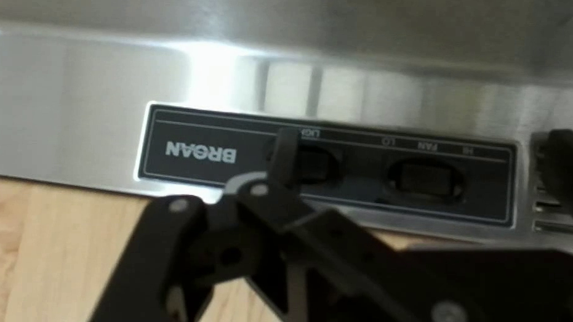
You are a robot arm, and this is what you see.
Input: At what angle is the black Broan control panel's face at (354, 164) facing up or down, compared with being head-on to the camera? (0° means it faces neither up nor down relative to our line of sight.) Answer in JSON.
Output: {"direction": "none", "degrees": 0}
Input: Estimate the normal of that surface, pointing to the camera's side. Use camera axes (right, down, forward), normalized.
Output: (-0.25, -0.02, -0.97)
